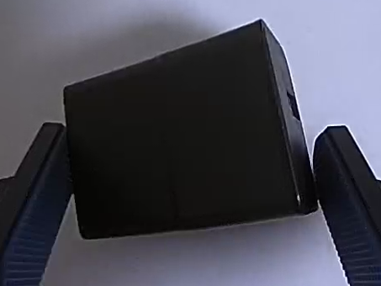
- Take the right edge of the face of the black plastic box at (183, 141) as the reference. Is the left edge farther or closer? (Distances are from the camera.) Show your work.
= Normal (right, down, forward): (-0.35, -0.06, -0.93)
Result: farther
